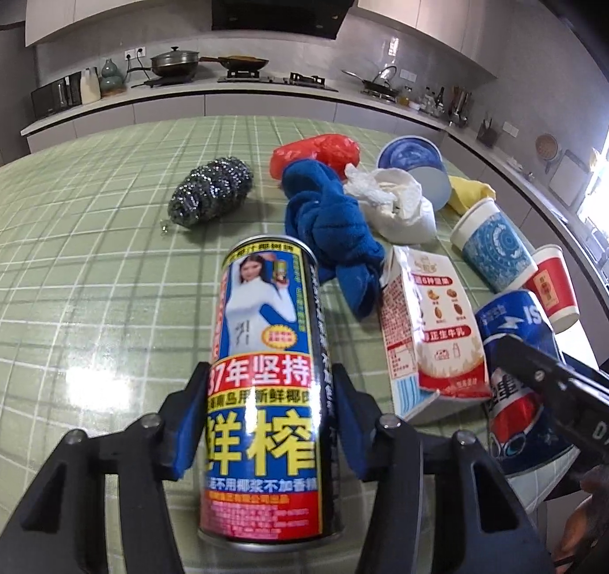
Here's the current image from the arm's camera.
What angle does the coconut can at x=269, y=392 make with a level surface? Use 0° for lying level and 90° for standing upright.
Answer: 6°
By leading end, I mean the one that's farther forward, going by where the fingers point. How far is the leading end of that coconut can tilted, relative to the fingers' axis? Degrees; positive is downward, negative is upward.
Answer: -42
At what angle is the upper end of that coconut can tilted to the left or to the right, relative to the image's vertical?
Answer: 1° left
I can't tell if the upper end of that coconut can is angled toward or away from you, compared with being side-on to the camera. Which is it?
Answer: away
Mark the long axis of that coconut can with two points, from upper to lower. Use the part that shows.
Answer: x=266, y=235 and x=273, y=546
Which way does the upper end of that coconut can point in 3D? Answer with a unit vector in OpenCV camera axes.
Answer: x=-0.10, y=-0.81, z=0.58
